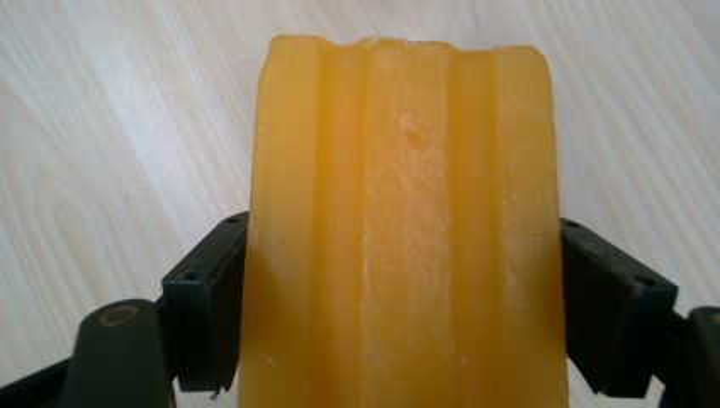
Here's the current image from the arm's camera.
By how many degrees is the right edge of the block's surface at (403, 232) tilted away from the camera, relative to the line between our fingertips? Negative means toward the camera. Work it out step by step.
Normal (right, down, forward): [-0.02, -0.13, -0.99]
Line between the fingertips: [1.00, 0.01, 0.01]
Result: -1
